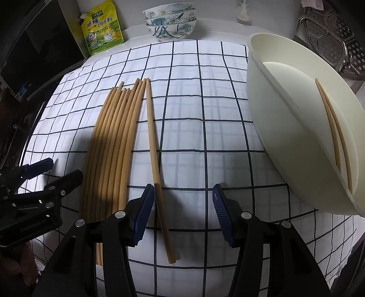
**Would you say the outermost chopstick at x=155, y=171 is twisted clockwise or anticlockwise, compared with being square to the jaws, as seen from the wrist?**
Anticlockwise

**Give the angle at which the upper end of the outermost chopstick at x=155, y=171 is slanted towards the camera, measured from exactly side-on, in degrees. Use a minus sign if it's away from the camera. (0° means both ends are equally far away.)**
-28

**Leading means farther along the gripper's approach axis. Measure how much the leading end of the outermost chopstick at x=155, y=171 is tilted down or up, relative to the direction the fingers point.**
53° up

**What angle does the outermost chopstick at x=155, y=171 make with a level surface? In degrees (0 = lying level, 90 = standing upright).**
0°

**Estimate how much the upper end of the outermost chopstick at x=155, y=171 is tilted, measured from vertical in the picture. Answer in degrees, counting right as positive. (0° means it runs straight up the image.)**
-7

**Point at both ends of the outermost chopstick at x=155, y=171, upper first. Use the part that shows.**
x=148, y=78 and x=171, y=263

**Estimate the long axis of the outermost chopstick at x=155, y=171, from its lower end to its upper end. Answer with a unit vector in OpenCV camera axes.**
[-0.18, -0.89, 0.42]

